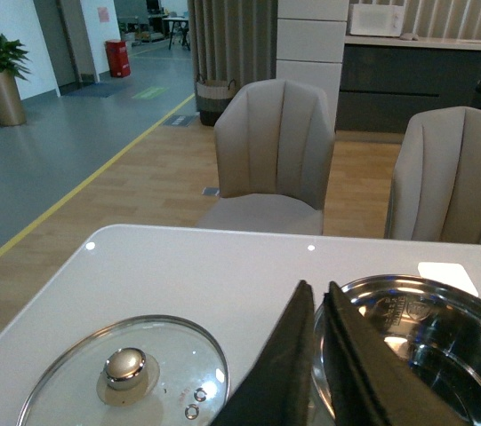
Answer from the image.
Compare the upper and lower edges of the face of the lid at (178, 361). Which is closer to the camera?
The lower edge
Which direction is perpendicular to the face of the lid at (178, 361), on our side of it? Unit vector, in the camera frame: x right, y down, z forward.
x=-0.05, y=-0.87, z=-0.49
